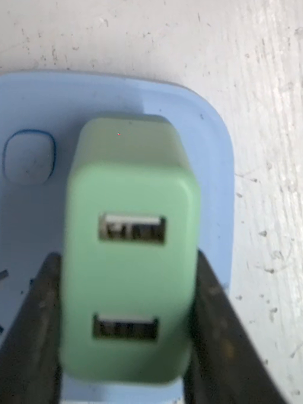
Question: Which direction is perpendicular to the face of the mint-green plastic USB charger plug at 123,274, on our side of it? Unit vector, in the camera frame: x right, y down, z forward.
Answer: (0.07, 0.39, -0.92)

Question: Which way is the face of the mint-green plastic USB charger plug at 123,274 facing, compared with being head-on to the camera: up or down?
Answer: Down.

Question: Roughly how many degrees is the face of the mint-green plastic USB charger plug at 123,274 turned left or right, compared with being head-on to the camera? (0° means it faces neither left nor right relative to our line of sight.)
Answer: 0 degrees.

